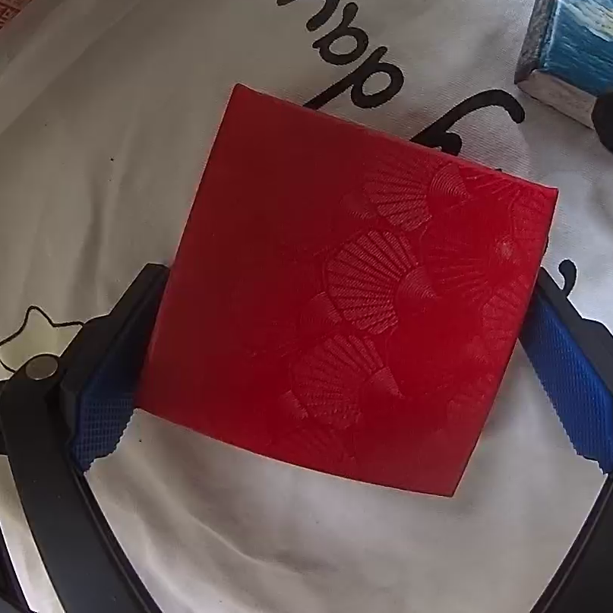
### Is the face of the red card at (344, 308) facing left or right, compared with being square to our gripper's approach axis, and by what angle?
Right by 2 deg

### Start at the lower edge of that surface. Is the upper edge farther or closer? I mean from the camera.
Closer

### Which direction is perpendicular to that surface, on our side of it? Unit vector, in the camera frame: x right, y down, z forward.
[-0.03, 0.17, -0.98]

